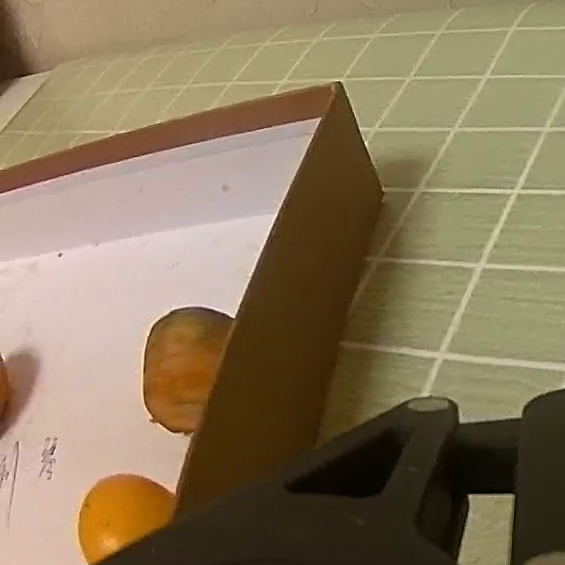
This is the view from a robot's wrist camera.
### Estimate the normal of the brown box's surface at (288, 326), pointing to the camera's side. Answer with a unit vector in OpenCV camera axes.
(0.87, -0.07, -0.49)

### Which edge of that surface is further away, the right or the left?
Right.

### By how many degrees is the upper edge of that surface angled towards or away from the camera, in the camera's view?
Away by 7 deg.

